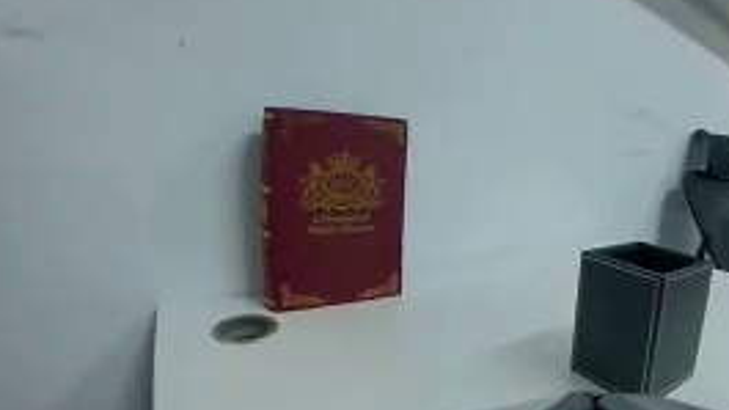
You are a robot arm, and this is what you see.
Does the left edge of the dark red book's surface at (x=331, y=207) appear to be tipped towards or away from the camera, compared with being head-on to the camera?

Towards

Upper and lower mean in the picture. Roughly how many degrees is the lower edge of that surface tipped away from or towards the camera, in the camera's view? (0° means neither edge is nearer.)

Away by 9 deg

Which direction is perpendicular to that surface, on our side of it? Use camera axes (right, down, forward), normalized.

(0.27, 0.14, -0.95)

